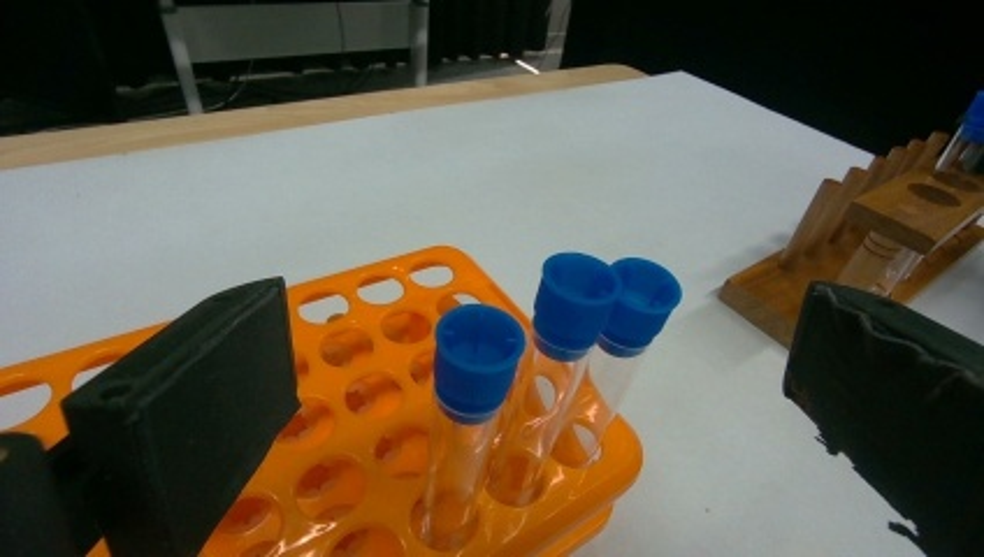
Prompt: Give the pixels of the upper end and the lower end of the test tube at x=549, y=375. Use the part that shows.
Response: x=588, y=255 and x=507, y=504

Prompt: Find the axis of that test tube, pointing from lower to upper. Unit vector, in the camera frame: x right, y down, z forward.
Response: (0.14, -0.77, -0.62)

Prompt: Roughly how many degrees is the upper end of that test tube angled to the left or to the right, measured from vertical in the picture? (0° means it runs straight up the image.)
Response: 18° right

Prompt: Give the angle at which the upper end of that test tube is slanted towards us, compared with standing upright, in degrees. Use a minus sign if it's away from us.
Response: -2

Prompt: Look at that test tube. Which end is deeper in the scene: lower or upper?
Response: lower

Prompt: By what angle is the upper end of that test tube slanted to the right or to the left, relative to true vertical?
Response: 1° right

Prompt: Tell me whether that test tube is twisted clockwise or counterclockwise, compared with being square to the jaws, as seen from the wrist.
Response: CW

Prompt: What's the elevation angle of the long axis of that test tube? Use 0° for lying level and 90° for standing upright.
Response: 88°

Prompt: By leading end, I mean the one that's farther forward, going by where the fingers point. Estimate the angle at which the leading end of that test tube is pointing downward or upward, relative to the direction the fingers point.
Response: 69° down

